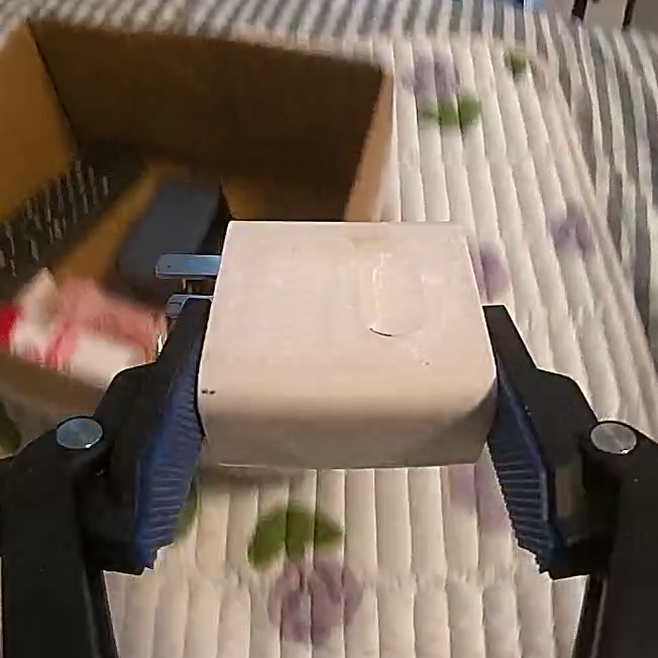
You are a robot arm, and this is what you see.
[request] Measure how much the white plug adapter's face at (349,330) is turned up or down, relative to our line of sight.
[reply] Up by 36 degrees.
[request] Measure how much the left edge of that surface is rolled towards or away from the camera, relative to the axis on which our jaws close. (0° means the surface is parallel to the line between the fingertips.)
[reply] 0 degrees.
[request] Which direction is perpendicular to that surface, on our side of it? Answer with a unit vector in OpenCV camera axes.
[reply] [-0.01, -0.59, -0.80]
